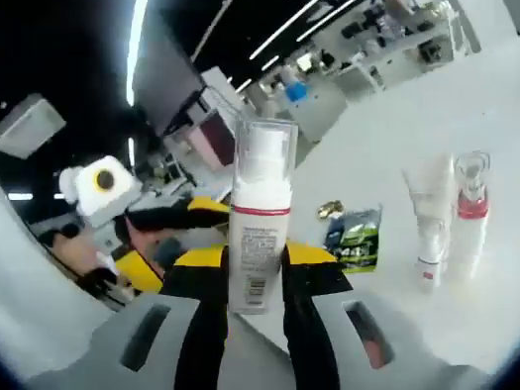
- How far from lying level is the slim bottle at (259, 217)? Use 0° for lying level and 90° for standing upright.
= 51°
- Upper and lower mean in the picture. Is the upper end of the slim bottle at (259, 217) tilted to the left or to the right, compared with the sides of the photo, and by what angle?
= 5° right
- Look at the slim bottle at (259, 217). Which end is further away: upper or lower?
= lower
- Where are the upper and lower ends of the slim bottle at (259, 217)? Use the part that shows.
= (267, 119) and (249, 314)
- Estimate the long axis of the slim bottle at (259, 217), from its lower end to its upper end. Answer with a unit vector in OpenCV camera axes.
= [0.08, -0.94, -0.33]
